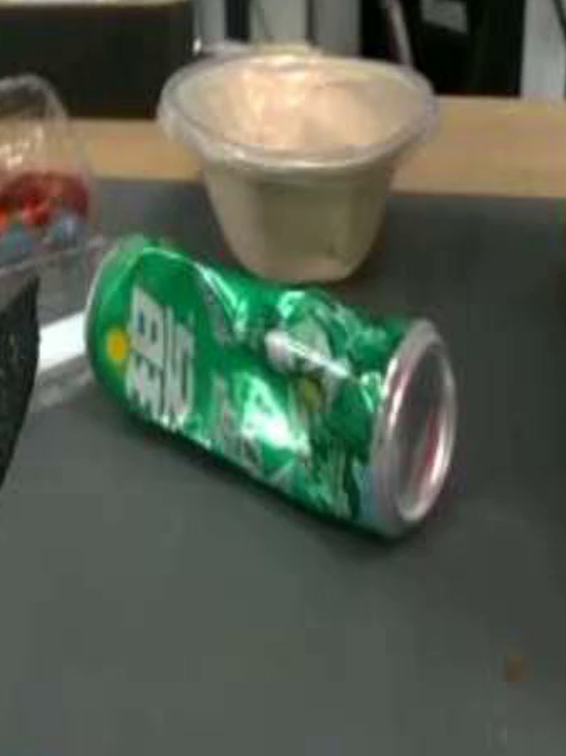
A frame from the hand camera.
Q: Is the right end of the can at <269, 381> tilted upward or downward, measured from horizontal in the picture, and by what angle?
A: 24° downward
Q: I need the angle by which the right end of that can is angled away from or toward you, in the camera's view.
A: 34° toward me
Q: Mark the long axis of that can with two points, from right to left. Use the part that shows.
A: <450, 462> and <88, 299>
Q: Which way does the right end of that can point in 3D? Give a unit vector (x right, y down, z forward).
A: x=0.81, y=0.27, z=-0.52
